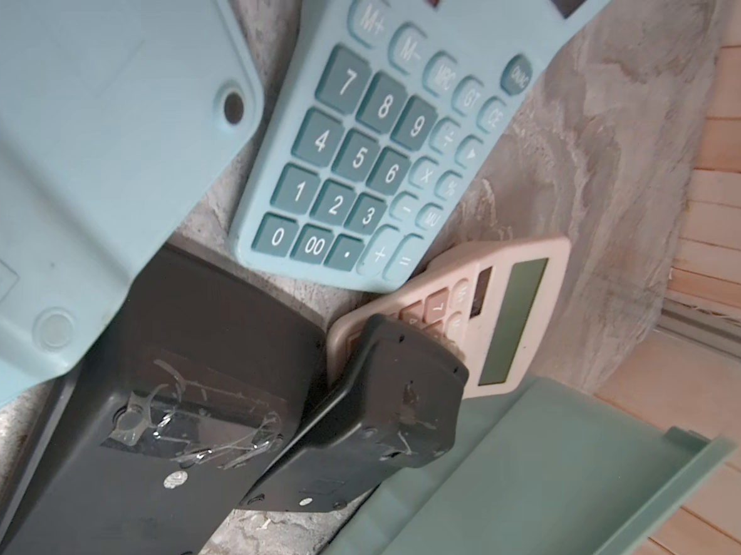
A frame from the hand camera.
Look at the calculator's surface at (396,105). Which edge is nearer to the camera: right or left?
Left.
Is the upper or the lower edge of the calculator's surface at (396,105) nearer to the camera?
Upper.
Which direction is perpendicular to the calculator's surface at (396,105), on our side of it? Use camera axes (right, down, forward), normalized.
x=0.66, y=0.50, z=-0.56
